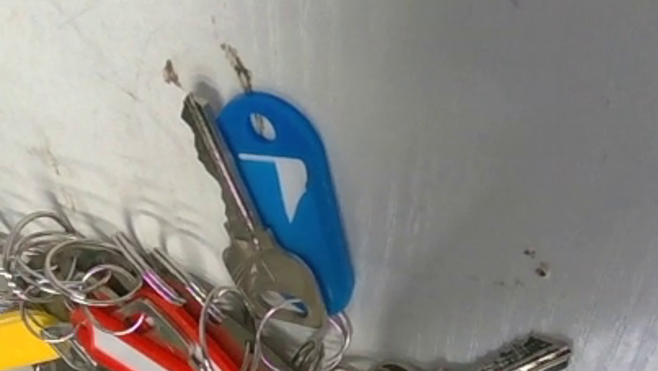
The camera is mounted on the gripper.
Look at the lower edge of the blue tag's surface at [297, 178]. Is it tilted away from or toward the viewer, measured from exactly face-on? Away.
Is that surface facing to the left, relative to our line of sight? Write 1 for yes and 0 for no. 1
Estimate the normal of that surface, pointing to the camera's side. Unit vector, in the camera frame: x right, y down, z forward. (-0.47, 0.52, -0.71)
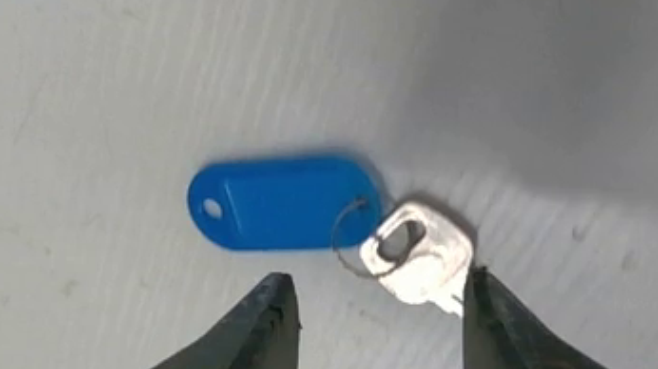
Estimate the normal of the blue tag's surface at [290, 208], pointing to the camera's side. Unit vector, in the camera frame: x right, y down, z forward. (-0.34, 0.45, -0.83)
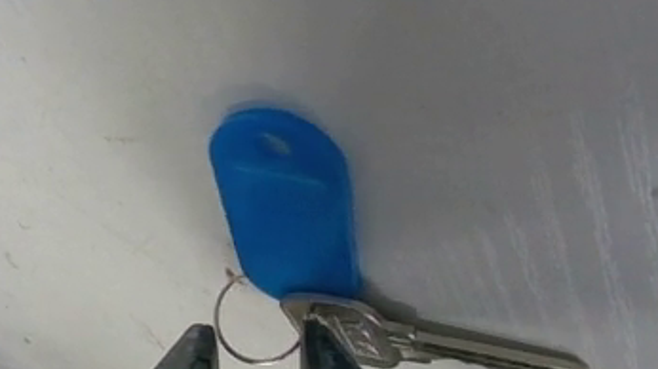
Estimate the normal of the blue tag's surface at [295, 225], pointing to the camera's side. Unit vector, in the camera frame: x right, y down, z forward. (-0.37, 0.68, -0.63)
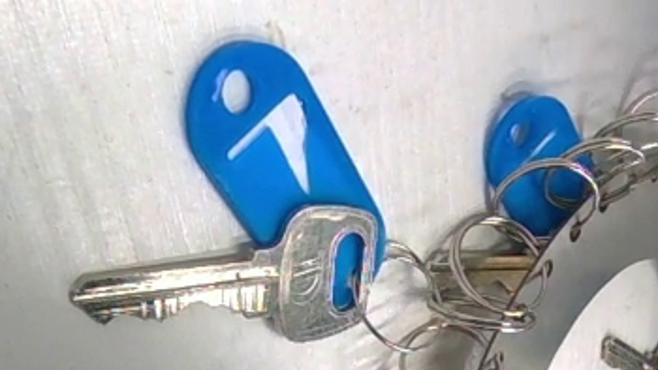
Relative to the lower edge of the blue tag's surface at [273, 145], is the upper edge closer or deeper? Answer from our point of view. Closer.
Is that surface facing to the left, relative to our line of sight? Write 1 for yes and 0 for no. 0
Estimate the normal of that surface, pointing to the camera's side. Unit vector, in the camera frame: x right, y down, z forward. (0.57, 0.16, -0.81)
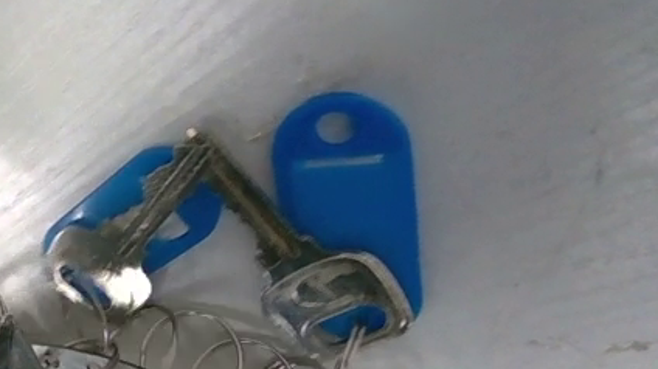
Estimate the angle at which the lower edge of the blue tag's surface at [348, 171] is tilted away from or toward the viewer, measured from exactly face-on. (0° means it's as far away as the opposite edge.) Away by 20°.
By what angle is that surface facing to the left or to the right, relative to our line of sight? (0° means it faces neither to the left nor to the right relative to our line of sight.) Left by 5°.
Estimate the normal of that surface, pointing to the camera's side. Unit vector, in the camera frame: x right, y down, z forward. (-0.10, 0.36, -0.93)
